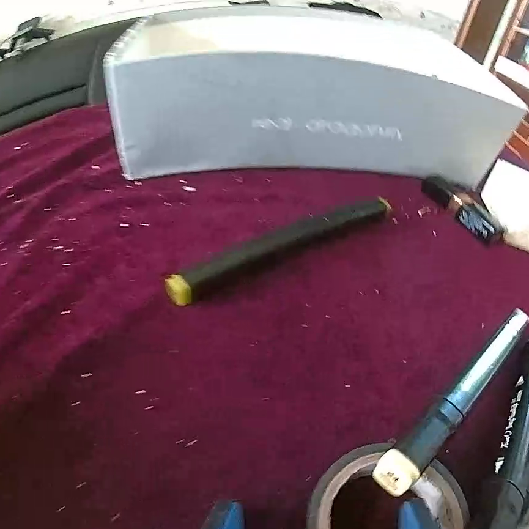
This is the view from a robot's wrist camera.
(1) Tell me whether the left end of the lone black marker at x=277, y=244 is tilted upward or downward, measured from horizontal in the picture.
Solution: Downward
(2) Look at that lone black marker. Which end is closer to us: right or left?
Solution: The left end
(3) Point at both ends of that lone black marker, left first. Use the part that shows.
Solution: x=167, y=295 and x=391, y=204
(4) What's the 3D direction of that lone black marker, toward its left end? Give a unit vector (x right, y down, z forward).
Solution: x=-0.80, y=0.36, z=-0.48
